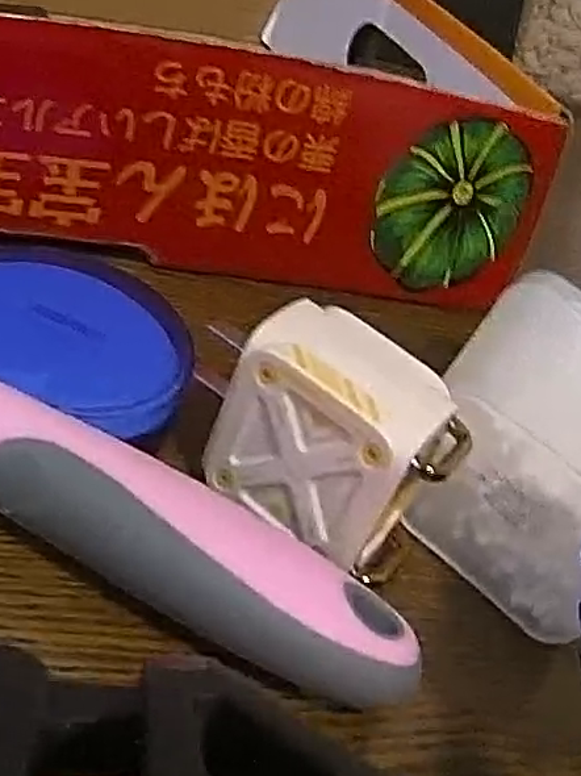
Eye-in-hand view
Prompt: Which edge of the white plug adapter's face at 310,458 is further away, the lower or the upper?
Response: The lower edge.

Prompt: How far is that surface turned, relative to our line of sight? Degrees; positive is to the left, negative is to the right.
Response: 27

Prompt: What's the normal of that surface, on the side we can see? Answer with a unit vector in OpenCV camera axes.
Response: [-0.43, 0.32, -0.84]

